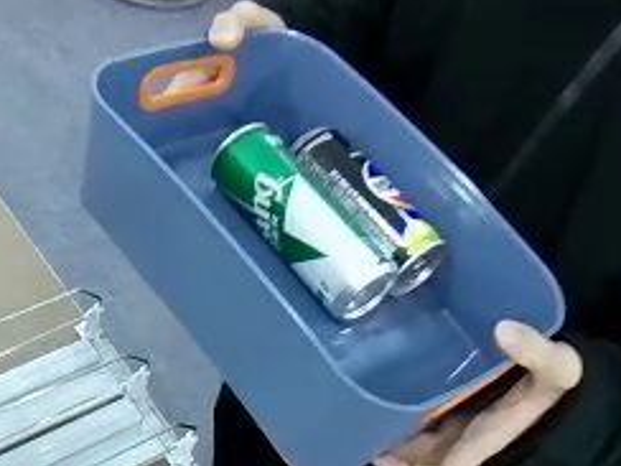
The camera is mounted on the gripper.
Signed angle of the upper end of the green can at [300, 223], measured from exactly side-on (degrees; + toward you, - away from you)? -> -21
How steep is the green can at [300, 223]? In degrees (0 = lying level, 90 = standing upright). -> 3 degrees
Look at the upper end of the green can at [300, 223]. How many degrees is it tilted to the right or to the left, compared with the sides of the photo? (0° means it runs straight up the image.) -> 39 degrees left
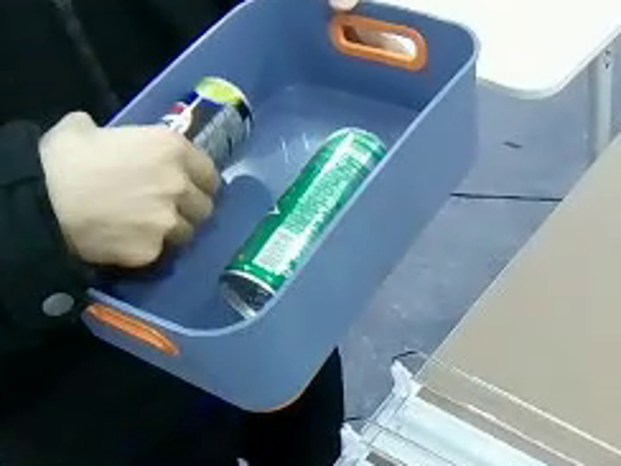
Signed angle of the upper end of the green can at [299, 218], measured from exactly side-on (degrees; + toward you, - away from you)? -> -30
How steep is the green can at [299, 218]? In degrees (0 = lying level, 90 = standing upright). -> 1 degree
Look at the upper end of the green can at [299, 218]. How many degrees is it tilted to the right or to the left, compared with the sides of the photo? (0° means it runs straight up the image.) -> 38 degrees right
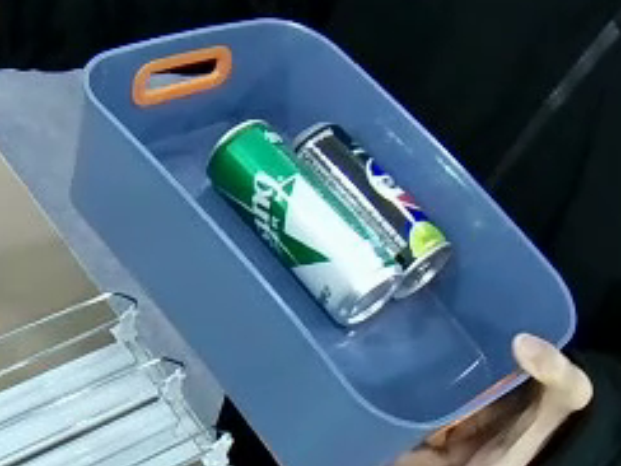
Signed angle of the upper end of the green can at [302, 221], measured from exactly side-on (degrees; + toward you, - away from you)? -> -17
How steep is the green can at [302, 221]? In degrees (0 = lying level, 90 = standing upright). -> 4 degrees
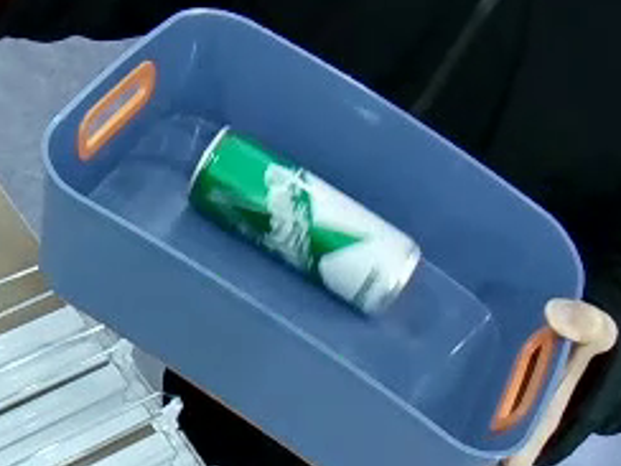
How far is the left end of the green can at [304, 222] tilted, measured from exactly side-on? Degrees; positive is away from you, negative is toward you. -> 4
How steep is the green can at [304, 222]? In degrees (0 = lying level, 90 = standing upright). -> 0 degrees
